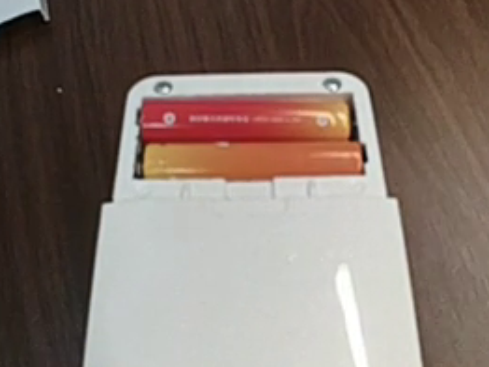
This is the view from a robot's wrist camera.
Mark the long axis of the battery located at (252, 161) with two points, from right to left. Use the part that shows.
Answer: (363, 160) and (142, 162)
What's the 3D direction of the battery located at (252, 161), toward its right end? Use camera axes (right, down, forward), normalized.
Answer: (1.00, -0.01, 0.00)
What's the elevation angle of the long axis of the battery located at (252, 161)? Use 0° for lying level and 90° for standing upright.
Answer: 8 degrees
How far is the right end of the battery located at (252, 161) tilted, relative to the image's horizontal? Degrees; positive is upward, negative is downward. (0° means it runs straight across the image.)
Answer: 0
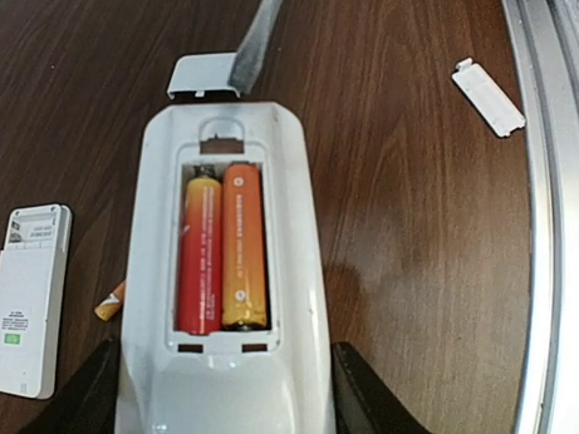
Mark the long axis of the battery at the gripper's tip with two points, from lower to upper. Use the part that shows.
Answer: (247, 329) and (241, 163)
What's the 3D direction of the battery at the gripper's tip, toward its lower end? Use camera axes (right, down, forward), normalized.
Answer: (0.09, 0.87, -0.48)
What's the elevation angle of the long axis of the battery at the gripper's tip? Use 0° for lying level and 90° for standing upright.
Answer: 7 degrees
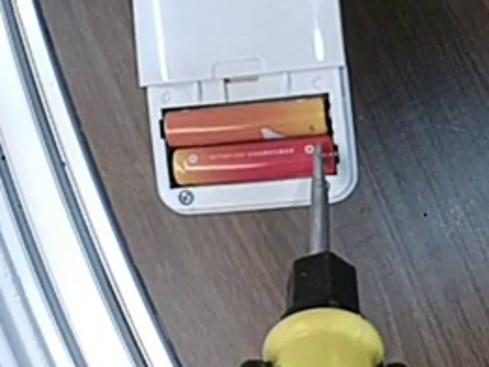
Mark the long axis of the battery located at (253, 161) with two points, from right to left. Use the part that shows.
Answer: (335, 152) and (172, 170)
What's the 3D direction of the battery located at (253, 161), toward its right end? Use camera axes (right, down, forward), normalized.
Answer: (0.98, -0.11, -0.17)
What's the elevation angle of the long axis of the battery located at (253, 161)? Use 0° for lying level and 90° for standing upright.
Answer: 1 degree
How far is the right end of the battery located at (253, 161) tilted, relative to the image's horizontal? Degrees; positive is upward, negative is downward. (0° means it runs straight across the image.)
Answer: 6
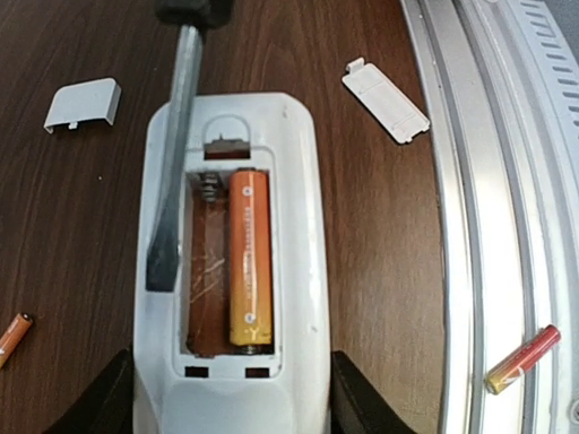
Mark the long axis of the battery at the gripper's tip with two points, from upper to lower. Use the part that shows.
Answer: (248, 169) and (252, 352)
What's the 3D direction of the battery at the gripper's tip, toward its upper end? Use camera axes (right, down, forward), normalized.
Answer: (-0.06, -0.96, 0.29)
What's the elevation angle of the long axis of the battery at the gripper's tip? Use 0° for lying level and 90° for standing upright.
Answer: 4 degrees
